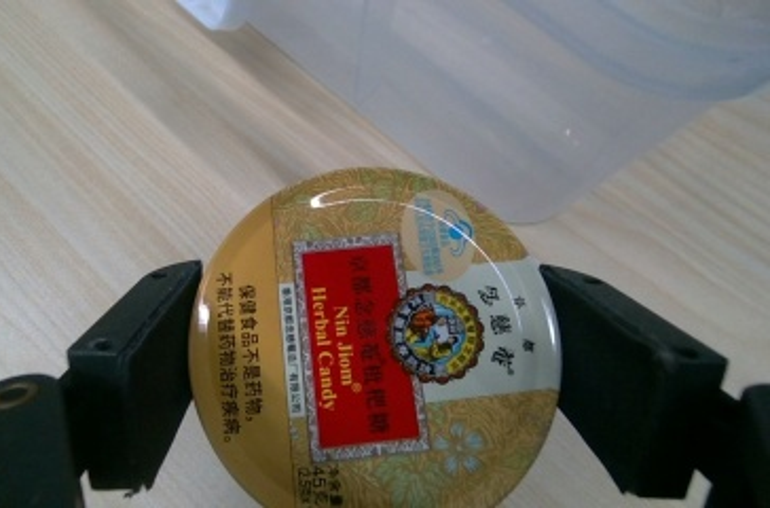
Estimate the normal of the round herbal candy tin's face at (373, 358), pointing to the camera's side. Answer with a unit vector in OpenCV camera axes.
x=0.13, y=-0.19, z=-0.97
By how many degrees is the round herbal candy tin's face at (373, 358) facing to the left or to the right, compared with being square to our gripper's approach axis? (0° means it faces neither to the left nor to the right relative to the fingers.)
1° left.
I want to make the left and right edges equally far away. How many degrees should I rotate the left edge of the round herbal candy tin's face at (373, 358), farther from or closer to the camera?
Turn it 6° farther from the camera.
